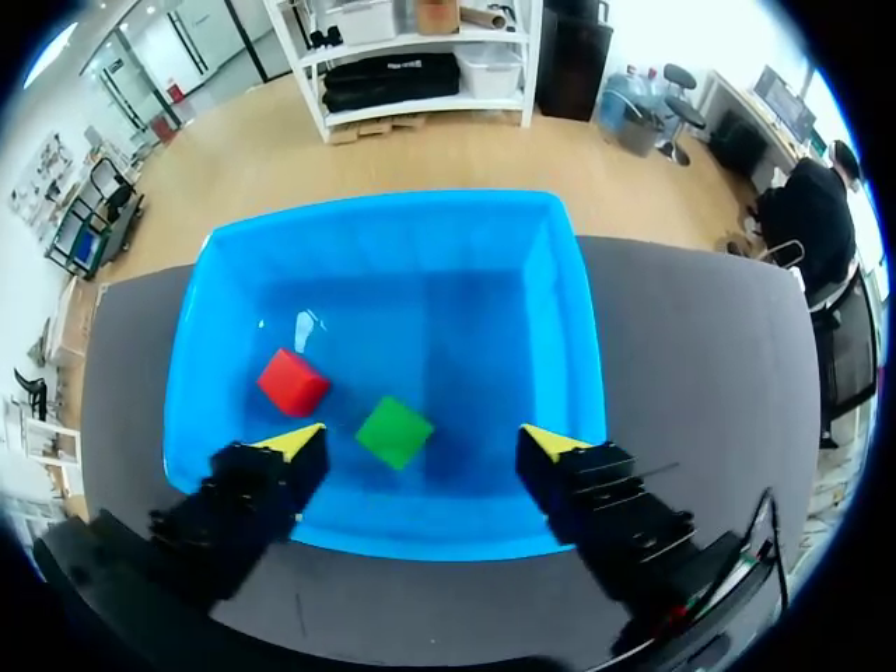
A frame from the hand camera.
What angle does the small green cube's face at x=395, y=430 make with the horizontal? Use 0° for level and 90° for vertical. 7°
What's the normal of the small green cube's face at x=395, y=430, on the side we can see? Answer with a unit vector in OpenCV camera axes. (0.08, -0.32, -0.94)
